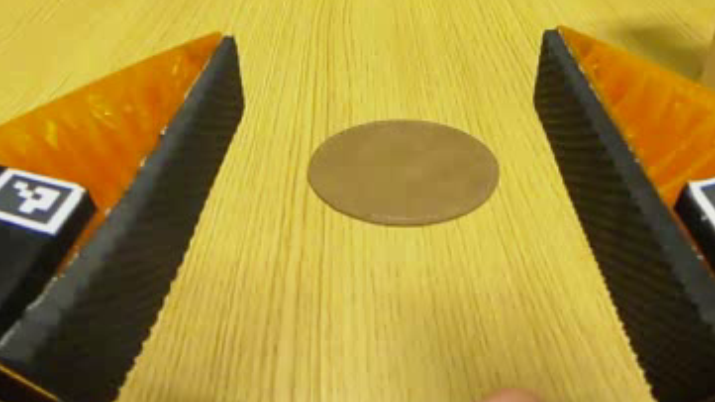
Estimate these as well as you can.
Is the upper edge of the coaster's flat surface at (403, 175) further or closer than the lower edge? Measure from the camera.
Further.
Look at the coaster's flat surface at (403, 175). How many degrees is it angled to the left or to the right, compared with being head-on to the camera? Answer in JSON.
{"direction": "right", "degrees": 4}
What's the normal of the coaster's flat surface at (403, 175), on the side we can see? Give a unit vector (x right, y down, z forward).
x=0.02, y=-0.65, z=-0.76
